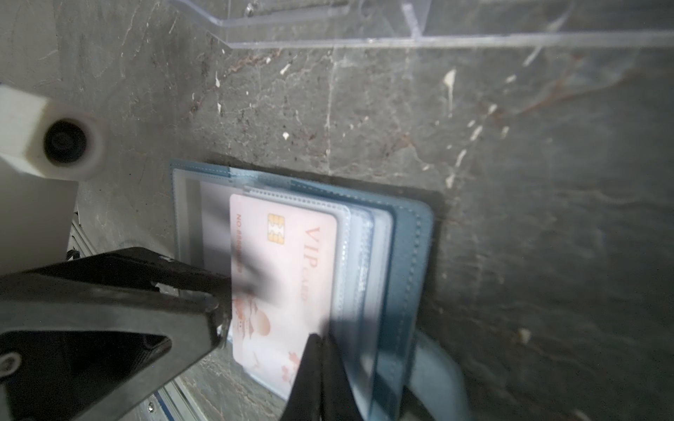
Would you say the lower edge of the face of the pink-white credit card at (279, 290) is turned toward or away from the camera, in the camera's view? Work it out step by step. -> Normal (right, down, forward): (-0.45, 0.14, -0.88)
Result: away from the camera
